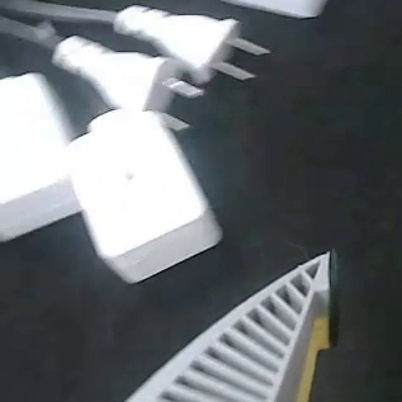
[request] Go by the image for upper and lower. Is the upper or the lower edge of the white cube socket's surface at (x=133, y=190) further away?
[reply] the upper edge
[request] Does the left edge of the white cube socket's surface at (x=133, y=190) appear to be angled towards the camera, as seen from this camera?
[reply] no
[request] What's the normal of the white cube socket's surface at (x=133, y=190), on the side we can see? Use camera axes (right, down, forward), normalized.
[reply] (-0.25, -0.52, -0.81)
